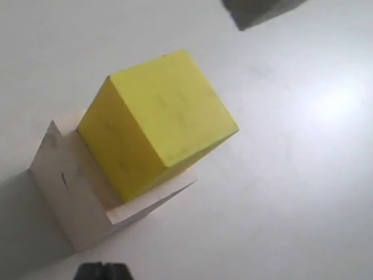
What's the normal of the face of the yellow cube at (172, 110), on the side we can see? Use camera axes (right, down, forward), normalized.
x=0.50, y=-0.47, z=-0.73

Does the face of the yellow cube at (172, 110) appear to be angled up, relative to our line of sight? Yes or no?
Yes

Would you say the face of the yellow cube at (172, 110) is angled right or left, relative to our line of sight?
Right

